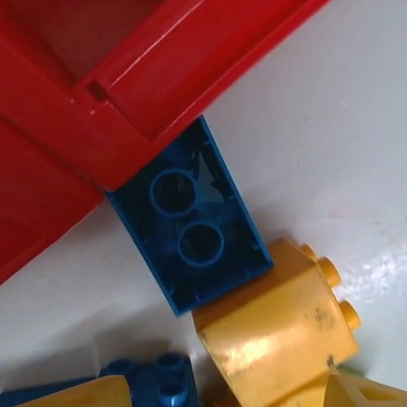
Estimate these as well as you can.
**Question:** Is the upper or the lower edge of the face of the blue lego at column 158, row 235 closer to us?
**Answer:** Upper.

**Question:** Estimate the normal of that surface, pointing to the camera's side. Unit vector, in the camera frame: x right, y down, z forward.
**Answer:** (0.14, 0.16, -0.98)

